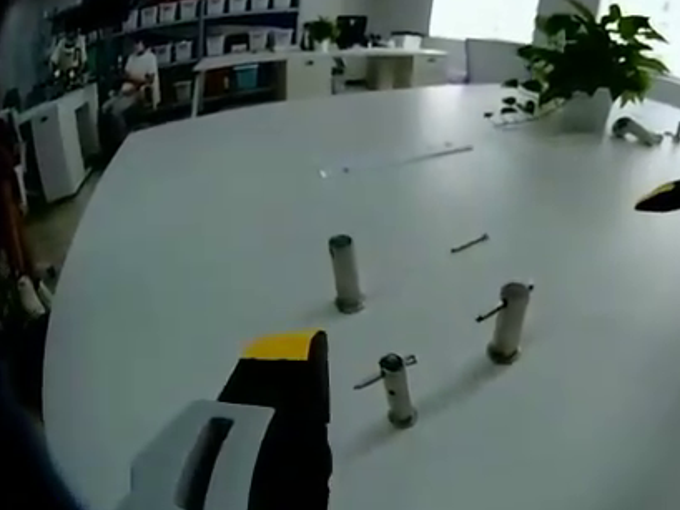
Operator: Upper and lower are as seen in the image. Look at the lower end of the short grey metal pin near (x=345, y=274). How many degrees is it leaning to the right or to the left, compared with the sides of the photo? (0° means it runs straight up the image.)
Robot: 8 degrees right.
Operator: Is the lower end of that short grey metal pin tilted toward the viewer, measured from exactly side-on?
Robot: No.
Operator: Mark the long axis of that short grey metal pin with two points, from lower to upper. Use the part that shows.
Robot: (x=351, y=313) and (x=340, y=235)
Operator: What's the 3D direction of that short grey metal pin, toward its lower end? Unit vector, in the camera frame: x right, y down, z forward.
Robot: [0.09, 0.81, 0.57]
